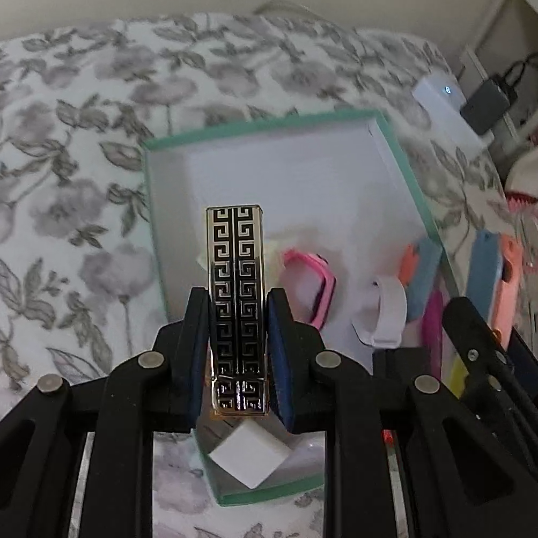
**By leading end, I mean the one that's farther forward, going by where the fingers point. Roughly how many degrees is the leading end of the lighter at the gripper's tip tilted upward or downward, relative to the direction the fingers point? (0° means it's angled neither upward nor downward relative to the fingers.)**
upward by 61 deg

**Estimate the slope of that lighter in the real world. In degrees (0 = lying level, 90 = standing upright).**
9 deg

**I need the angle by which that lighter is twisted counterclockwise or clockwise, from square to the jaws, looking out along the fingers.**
counterclockwise by 3 deg

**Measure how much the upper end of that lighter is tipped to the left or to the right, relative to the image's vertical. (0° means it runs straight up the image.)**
to the left by 3 deg

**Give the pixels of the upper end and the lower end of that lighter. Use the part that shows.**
(230,205) and (241,419)

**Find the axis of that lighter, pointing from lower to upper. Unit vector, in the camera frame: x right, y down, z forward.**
(-0.07, -1.00, 0.07)

